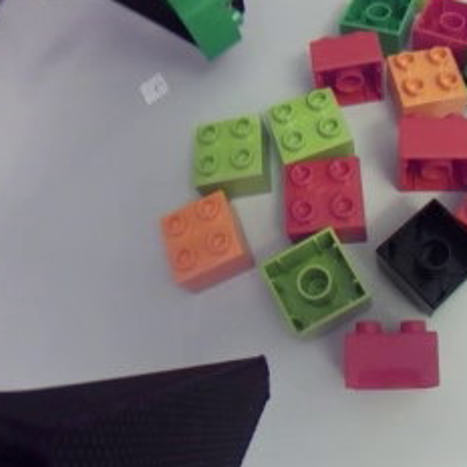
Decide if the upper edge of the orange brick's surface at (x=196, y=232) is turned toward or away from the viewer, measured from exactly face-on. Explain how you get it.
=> Normal (right, down, forward): (-0.30, -0.36, -0.89)
Result: away from the viewer
